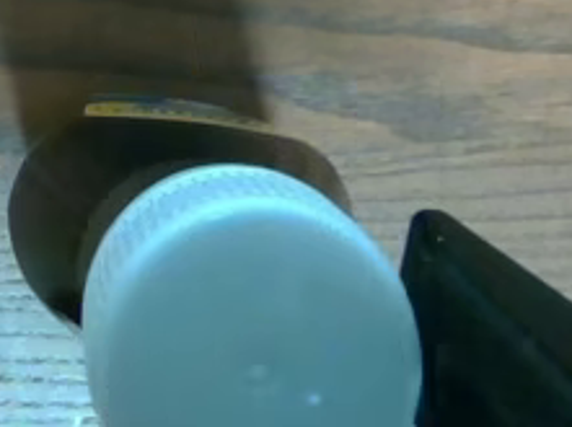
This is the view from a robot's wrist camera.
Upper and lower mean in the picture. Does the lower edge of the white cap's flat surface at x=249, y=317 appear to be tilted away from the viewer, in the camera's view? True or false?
True.
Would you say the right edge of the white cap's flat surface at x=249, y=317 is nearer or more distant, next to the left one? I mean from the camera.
More distant.
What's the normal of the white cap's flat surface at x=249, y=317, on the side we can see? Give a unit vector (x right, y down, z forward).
x=0.23, y=0.14, z=-0.96
